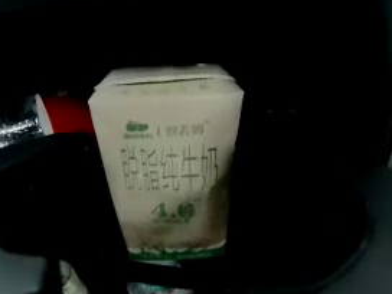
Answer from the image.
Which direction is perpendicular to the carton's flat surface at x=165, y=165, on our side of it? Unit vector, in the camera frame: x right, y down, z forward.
x=0.09, y=0.56, z=-0.82

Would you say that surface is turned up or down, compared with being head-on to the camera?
Down.

